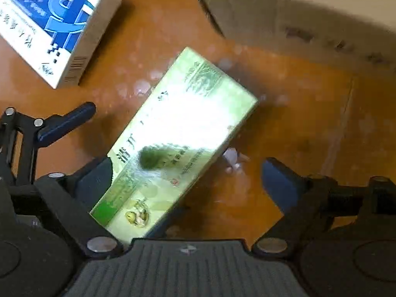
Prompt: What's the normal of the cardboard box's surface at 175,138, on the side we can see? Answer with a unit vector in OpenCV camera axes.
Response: (-0.25, 0.12, -0.96)

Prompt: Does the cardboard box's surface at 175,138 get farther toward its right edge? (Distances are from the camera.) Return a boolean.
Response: false

